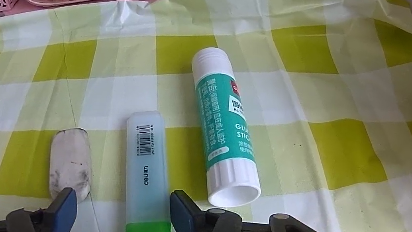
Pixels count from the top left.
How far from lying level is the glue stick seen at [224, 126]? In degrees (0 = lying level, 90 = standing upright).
1°
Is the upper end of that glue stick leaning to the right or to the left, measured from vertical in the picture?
to the left
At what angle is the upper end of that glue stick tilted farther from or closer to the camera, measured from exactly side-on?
farther from the camera by 40°
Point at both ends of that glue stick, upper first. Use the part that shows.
[208, 47] and [234, 206]
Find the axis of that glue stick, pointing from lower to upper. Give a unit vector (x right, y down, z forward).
(-0.10, -0.76, 0.64)
